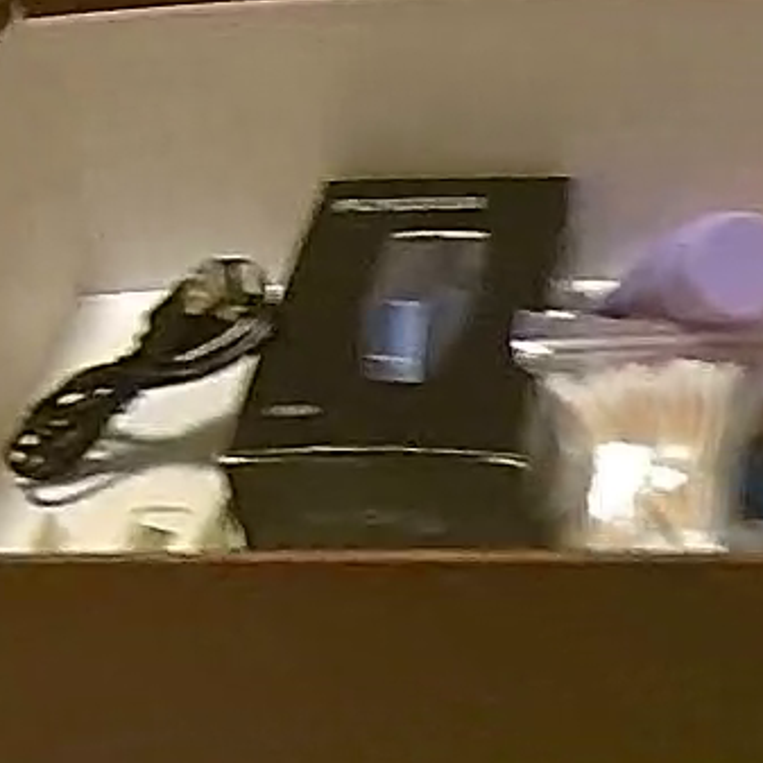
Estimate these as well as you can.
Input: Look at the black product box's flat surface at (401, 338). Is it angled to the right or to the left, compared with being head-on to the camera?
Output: to the left
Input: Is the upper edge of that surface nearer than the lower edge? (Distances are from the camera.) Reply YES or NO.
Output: NO
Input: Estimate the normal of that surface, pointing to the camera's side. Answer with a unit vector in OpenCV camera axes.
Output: x=-0.14, y=-0.77, z=-0.62
